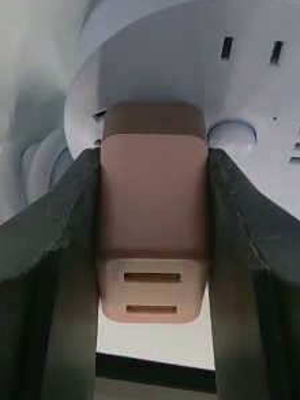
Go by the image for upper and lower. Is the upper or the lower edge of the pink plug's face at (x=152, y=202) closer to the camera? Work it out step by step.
Normal (right, down, forward): [0.03, -0.30, -0.95]
Result: lower
